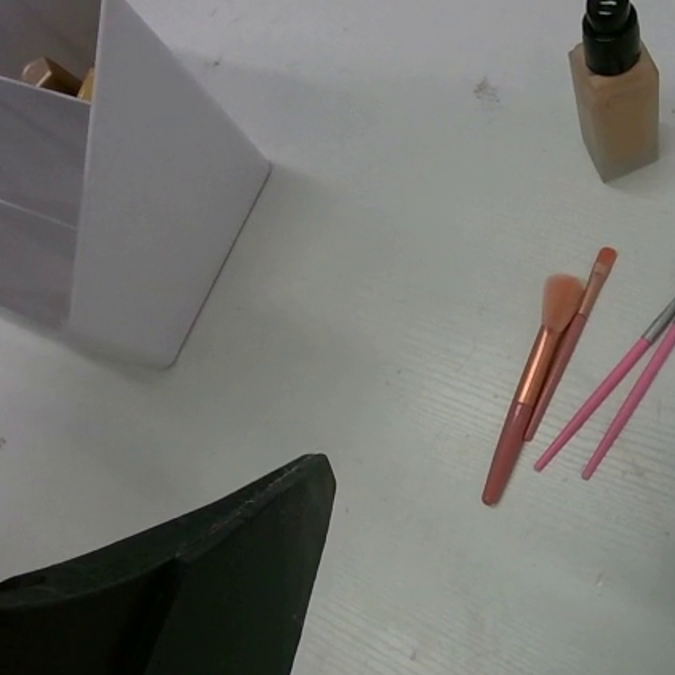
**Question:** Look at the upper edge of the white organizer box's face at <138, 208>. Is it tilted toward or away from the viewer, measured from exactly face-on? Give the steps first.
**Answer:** Normal (right, down, forward): x=0.82, y=0.30, z=-0.49
Result: toward the viewer

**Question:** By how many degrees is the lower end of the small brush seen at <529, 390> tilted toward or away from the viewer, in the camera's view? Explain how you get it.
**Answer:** Ends: lower <488, 505>; upper <569, 275>
Axis, upper to lower (right, down, forward): x=-0.36, y=0.93, z=-0.07
Result: toward the viewer by 6°

